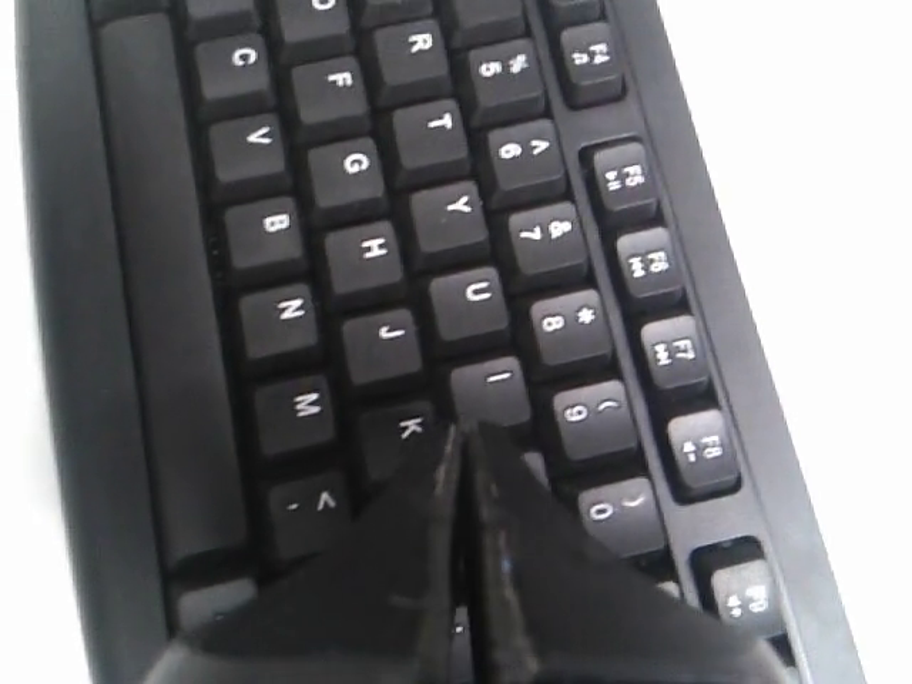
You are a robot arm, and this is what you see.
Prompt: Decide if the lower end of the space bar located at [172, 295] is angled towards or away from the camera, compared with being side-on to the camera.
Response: Towards

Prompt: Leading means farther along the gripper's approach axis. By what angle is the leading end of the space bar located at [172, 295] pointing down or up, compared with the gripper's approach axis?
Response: 59 degrees up

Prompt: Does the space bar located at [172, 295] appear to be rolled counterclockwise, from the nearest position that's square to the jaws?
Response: Yes

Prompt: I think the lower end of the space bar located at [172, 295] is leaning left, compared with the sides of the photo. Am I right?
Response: No

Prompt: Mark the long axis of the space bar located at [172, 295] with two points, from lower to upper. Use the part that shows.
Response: [208, 560] and [131, 14]

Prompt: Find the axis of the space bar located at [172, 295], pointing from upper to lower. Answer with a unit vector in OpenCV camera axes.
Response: x=0.21, y=0.97, z=-0.14

